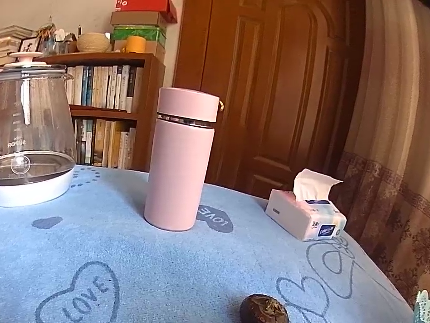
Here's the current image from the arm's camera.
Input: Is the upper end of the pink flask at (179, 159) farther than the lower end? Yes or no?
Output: no
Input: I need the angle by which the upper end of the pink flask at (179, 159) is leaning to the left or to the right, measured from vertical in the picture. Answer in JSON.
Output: {"direction": "right", "degrees": 7}
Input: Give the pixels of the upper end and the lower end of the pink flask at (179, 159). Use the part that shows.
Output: (187, 89) and (169, 230)
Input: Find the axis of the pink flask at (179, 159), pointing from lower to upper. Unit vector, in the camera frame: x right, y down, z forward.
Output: [0.19, -0.96, -0.20]
